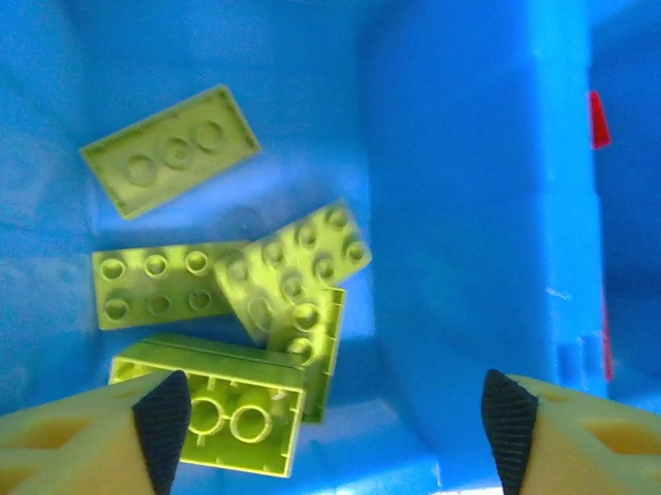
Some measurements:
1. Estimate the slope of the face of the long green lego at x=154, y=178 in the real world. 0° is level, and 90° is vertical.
1 deg
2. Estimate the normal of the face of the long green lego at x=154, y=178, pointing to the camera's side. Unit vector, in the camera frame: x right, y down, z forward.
(0.32, 0.00, -0.95)
